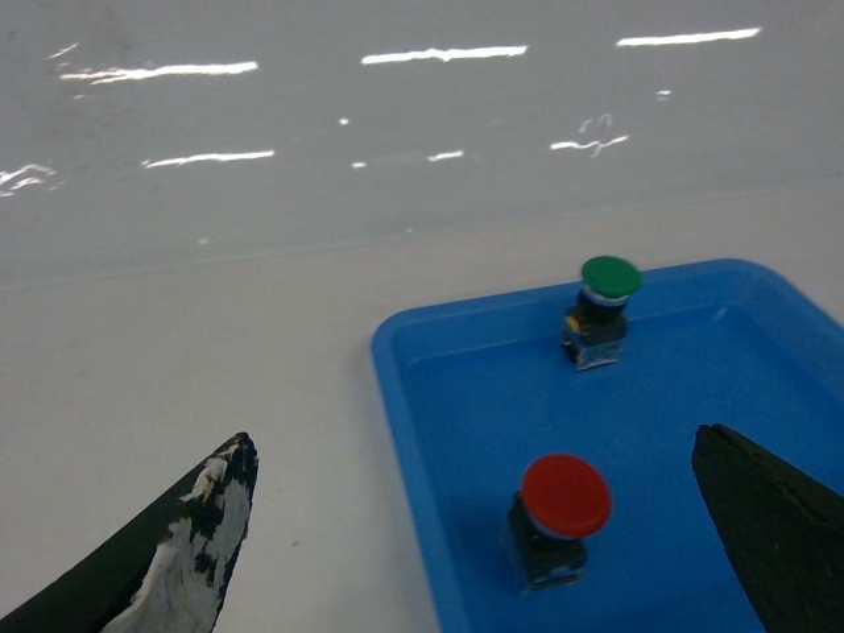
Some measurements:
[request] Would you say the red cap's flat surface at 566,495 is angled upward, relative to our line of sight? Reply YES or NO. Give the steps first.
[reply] Normal (right, down, forward): [0.06, -0.68, -0.73]
Result: YES
